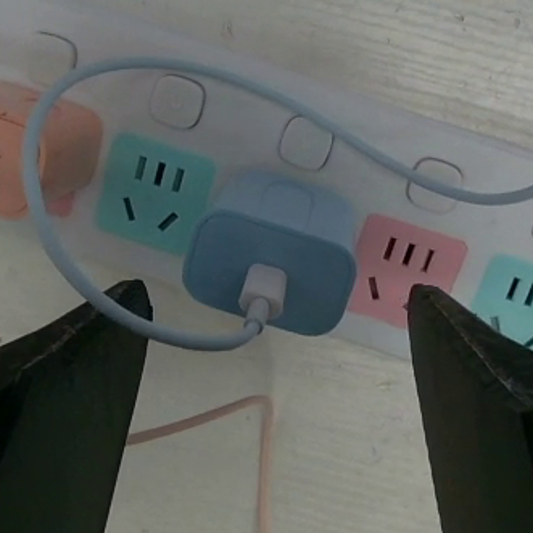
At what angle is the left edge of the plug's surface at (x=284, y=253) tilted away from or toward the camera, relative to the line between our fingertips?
away by 2 degrees
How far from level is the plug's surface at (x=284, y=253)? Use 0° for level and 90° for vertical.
2 degrees
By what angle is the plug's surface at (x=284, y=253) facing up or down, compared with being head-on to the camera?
down by 15 degrees
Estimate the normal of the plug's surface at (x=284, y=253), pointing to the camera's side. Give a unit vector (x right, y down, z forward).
x=-0.09, y=0.27, z=-0.96
